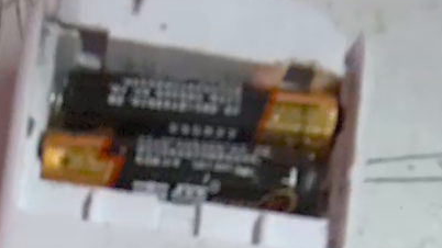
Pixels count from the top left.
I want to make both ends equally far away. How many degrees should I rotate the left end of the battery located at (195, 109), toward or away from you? turn it 5° away from me
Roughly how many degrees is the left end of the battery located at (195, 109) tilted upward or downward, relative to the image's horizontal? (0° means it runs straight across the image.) 6° up
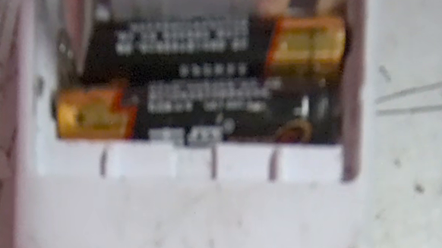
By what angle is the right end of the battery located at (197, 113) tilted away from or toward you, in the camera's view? 0°
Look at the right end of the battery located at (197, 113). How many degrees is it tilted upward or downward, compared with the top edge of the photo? 1° up
